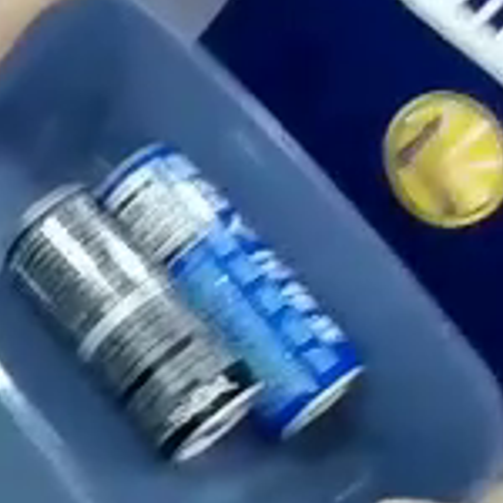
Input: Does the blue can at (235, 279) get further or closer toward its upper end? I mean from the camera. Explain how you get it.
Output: Ends: upper (127, 160); lower (338, 402)
Axis, lower to upper (right, down, forward): [-0.65, -0.73, 0.20]
Result: further
